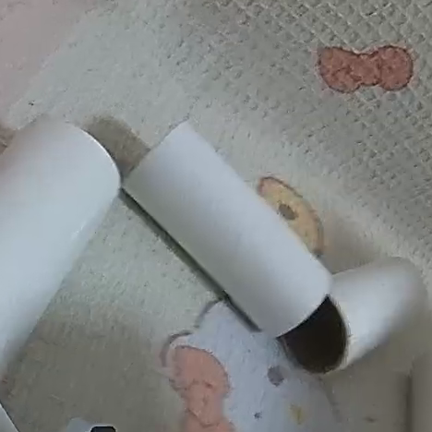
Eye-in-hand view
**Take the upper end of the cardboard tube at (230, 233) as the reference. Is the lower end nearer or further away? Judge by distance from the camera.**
Further away

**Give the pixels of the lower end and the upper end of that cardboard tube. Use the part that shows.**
(306, 319) and (151, 150)

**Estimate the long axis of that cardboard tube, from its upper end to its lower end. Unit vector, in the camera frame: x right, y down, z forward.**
(0.68, 0.72, 0.11)

